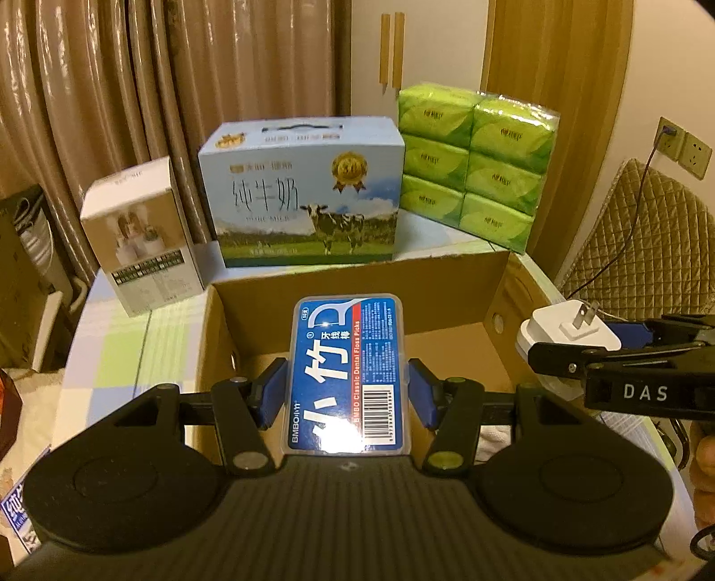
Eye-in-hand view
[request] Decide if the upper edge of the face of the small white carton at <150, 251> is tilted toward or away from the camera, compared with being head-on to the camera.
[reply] Toward the camera.
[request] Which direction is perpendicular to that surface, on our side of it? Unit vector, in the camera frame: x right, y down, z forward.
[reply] x=0.48, y=0.63, z=-0.61
